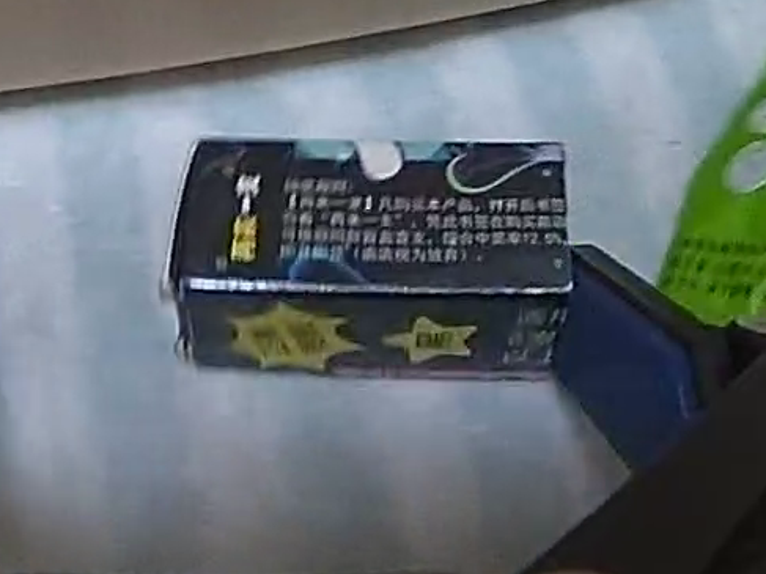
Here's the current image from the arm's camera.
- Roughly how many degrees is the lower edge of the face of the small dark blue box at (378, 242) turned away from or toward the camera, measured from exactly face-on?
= Toward the camera by 29°.
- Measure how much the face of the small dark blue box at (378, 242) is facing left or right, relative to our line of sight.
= Right by 2°.
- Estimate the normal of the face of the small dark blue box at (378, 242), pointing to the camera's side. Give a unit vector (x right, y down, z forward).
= x=0.03, y=-0.45, z=-0.89
